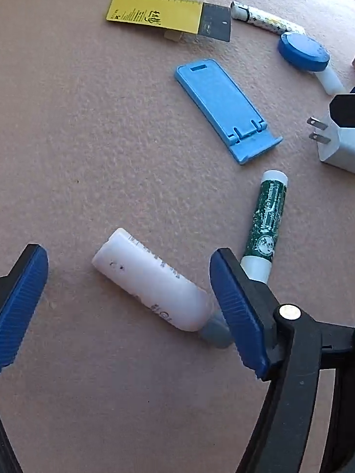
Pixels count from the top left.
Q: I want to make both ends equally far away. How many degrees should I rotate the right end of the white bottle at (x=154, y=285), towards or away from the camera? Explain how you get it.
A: Ends: right (x=206, y=324); left (x=103, y=244)
Axis, left to right (right, down, forward): [0.77, 0.62, 0.13]
Result: turn it towards the camera by 10°
